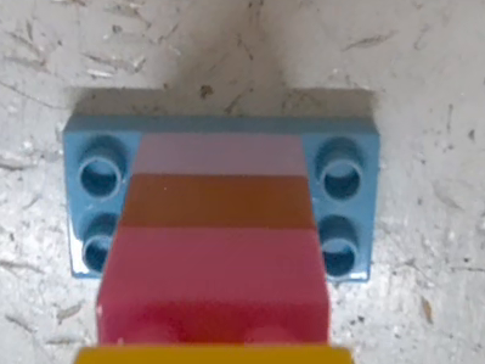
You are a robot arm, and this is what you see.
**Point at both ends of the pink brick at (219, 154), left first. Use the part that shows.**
(133, 152) and (307, 155)

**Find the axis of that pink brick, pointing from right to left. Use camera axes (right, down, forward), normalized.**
(-1.00, -0.01, -0.07)

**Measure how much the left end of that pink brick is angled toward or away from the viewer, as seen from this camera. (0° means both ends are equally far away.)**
2° toward the viewer

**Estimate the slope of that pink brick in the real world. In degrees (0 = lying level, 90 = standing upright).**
1°

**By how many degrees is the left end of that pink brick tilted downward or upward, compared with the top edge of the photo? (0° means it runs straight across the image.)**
1° upward

